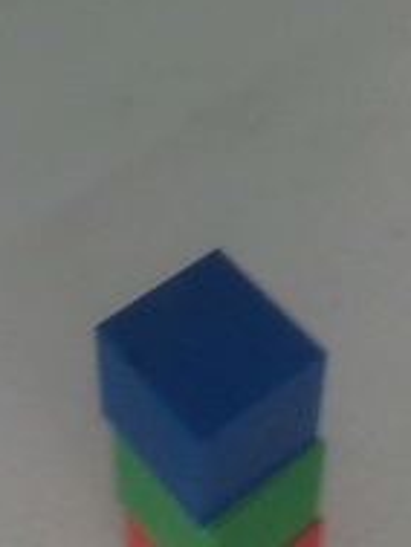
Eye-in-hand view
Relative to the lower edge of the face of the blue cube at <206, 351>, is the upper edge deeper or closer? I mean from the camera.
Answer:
Deeper.
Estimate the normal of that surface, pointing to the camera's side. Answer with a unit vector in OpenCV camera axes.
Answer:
x=-0.01, y=-0.60, z=-0.80
